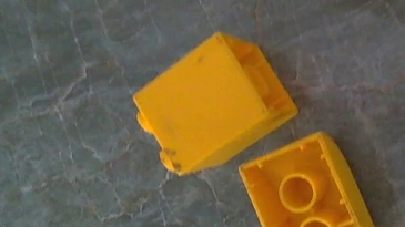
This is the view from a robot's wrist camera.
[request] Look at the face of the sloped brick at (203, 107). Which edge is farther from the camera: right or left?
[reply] Left
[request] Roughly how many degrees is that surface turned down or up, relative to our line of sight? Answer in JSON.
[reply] {"direction": "none", "degrees": 0}
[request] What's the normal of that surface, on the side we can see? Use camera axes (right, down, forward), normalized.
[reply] x=-0.49, y=0.01, z=-0.87
